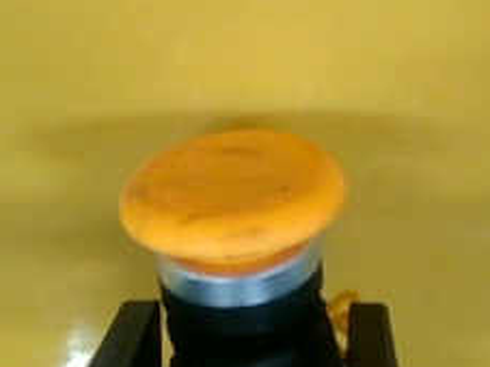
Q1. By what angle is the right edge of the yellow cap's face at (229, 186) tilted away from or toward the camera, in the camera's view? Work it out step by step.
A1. Normal (right, down, forward): x=-0.07, y=-0.80, z=-0.60
Result: Toward by 8°.

